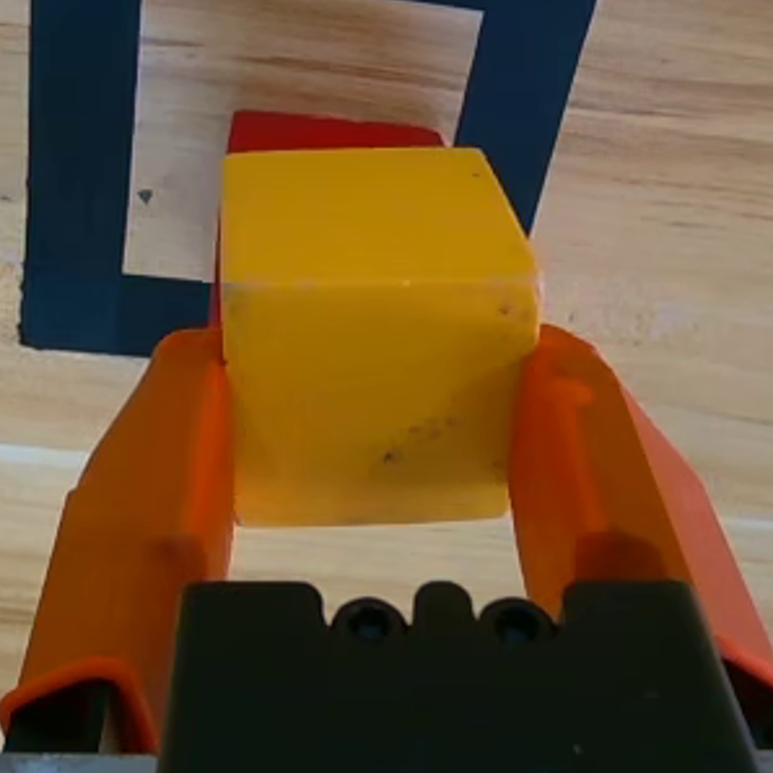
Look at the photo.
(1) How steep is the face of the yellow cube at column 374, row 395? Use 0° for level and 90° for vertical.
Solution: 2 degrees.
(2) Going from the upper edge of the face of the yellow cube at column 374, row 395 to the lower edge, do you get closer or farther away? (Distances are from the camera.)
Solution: Farther away.
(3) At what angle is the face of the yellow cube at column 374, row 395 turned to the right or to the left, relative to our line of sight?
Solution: 5 degrees right.
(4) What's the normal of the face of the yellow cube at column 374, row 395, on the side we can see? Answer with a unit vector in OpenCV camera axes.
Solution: x=0.08, y=0.58, z=-0.81
